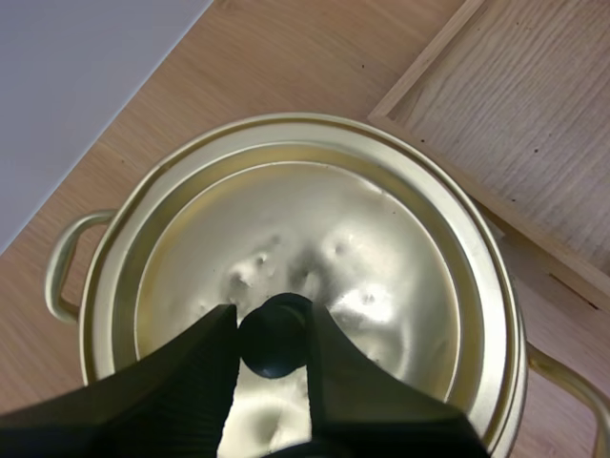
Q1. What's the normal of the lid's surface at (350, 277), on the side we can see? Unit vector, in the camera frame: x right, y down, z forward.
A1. x=-0.14, y=-0.10, z=-0.98

